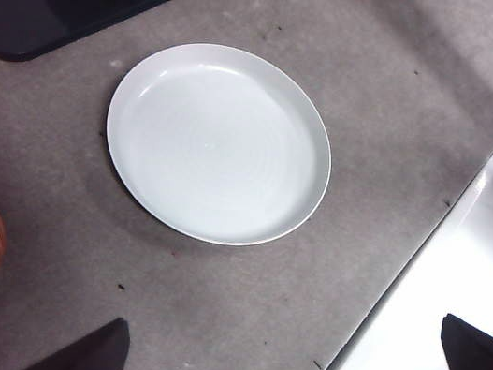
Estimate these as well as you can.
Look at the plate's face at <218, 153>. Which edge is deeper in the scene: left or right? The right edge.
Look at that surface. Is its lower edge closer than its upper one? Yes.
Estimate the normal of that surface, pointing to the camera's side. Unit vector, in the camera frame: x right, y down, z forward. (0.28, -0.41, -0.87)
